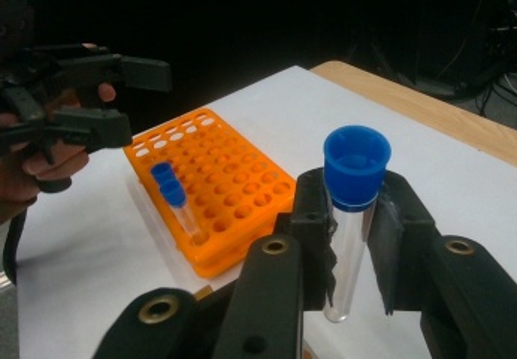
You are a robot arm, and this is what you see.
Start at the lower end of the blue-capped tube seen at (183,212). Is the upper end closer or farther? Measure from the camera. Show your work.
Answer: Ends: upper (166,180); lower (200,244)
Axis, lower to upper (right, down, forward): x=-0.18, y=-0.71, z=-0.68
Result: Closer
